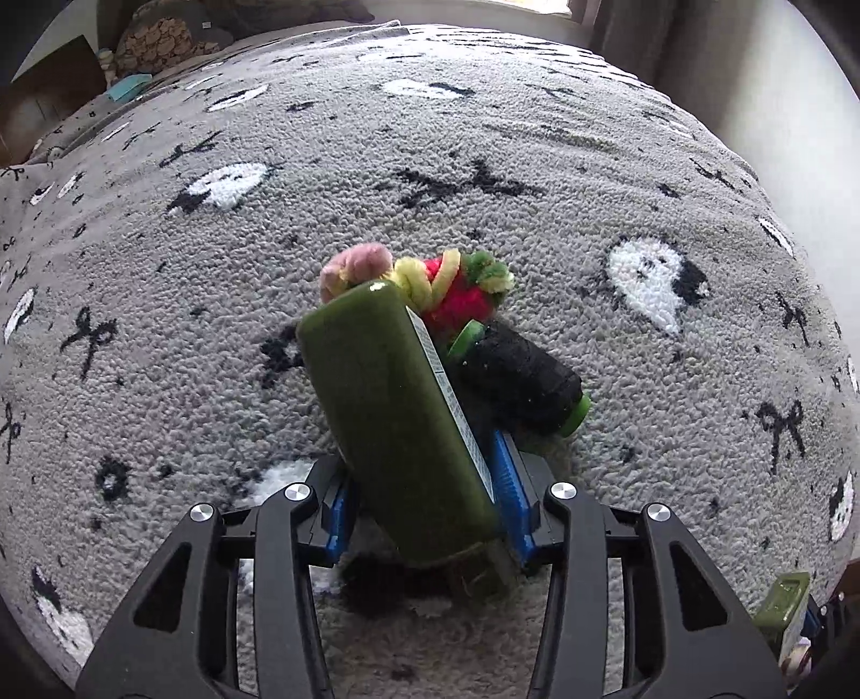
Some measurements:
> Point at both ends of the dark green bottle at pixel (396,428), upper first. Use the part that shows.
(338,294) and (462,557)
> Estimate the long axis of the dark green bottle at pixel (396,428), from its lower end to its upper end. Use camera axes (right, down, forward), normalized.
[-0.42, -0.90, 0.09]
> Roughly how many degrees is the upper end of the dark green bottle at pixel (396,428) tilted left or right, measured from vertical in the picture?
Left by 25°.
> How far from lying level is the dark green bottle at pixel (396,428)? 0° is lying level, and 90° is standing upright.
17°.
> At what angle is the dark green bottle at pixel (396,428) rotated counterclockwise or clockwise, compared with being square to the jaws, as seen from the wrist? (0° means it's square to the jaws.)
Counterclockwise by 27°.
